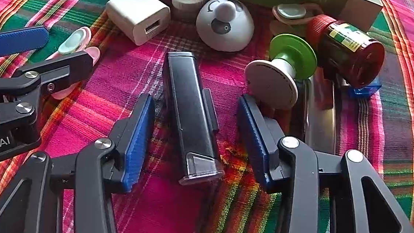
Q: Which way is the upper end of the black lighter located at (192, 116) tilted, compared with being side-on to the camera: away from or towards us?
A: away
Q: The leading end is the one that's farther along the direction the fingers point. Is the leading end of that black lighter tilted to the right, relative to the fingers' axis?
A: no
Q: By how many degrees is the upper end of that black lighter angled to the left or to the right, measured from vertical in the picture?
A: 12 deg left
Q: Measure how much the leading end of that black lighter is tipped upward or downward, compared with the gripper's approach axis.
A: 34 deg up
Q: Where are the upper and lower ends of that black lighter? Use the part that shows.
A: (179, 50) and (206, 181)
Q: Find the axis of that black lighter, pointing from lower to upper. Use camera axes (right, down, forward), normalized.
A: x=-0.22, y=-0.91, z=0.36
